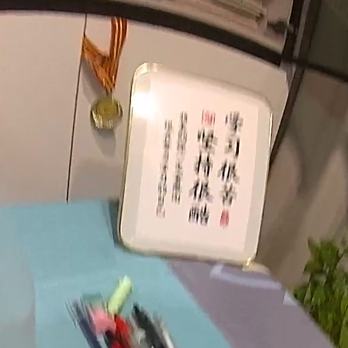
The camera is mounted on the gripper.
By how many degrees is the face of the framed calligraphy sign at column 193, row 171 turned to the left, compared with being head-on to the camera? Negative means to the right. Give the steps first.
Normal (right, down, forward): (0.29, -0.07, -0.95)
Result: -20
